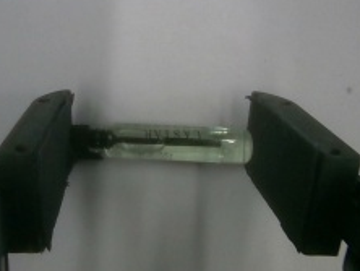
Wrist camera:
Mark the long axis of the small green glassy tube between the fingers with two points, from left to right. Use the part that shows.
<90, 141> and <252, 146>

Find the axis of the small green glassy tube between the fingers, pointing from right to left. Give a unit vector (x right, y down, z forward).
x=-1.00, y=-0.02, z=-0.08

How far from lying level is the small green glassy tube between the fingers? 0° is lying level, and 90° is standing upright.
2 degrees

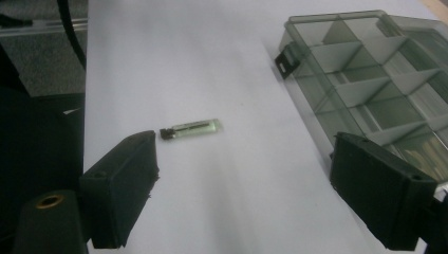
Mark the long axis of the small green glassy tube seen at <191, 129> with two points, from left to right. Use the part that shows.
<160, 134> and <220, 124>

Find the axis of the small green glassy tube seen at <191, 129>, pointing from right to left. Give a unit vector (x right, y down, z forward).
x=-0.95, y=0.16, z=-0.27

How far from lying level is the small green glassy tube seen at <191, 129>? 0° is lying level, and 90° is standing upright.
3 degrees

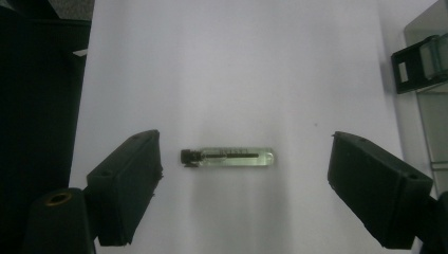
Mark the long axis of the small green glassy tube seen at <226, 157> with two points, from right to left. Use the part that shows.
<272, 156> and <181, 158>

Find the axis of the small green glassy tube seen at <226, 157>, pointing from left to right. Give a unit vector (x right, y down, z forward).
x=1.00, y=-0.01, z=0.09

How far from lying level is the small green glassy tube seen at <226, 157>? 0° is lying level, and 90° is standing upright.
2 degrees

